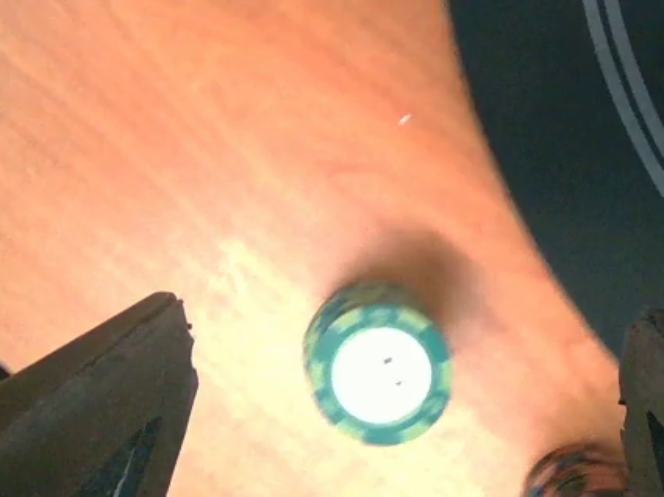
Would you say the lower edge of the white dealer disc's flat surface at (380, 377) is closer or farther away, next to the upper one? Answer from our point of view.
Farther away.
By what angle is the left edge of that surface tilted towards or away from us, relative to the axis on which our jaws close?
Away from us by 1°.
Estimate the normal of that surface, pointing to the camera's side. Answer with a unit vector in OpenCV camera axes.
x=-0.16, y=0.19, z=-0.97
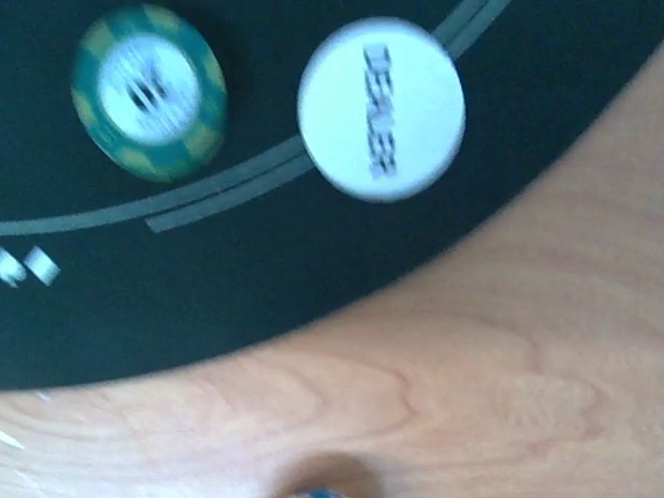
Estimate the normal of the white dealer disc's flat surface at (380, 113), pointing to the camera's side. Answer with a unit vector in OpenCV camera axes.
x=0.06, y=-0.04, z=-1.00
